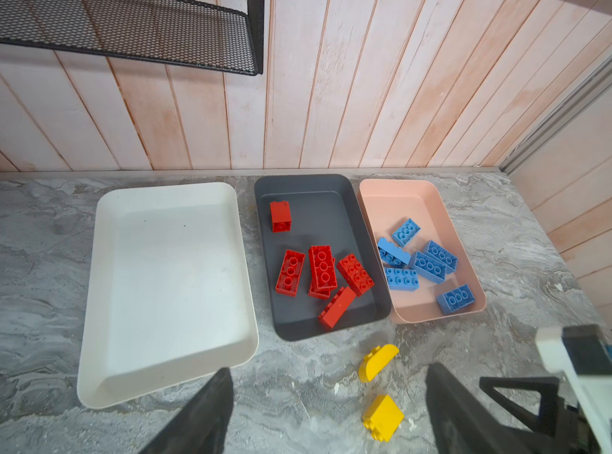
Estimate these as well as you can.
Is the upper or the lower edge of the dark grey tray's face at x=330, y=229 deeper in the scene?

Upper

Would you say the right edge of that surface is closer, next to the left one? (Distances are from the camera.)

Nope

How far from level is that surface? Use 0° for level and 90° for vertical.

0°

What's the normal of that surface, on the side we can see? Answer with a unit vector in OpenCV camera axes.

x=0.17, y=-0.52, z=-0.84

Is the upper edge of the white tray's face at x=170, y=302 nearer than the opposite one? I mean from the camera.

Nope

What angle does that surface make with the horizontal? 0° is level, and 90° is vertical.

1°

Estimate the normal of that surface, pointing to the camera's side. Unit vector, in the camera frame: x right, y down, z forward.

x=0.16, y=-0.52, z=-0.84

